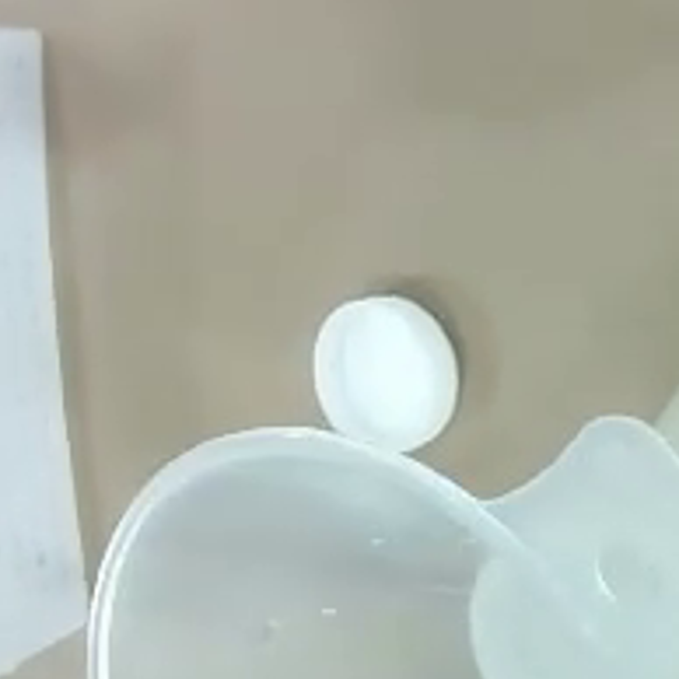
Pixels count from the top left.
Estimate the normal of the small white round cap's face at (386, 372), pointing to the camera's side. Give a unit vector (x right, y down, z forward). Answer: [-0.59, 0.24, -0.77]
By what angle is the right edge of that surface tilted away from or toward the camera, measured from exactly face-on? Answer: 36 degrees toward.
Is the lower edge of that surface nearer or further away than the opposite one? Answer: Further away.
